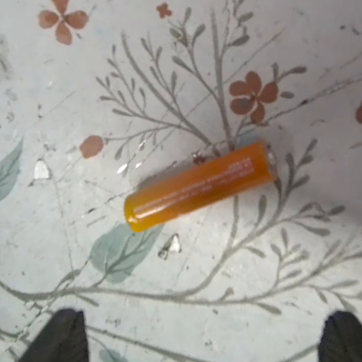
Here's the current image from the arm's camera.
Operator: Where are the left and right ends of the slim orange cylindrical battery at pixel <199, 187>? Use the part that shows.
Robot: <125, 217> and <271, 158>
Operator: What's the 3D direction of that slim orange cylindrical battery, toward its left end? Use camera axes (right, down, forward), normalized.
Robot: [-0.86, 0.32, 0.40]
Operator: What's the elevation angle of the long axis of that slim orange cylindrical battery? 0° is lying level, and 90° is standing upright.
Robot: 0 degrees.
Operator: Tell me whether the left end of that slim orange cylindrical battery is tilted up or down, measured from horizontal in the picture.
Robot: Down.
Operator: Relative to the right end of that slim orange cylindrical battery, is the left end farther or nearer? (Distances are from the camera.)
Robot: Farther.
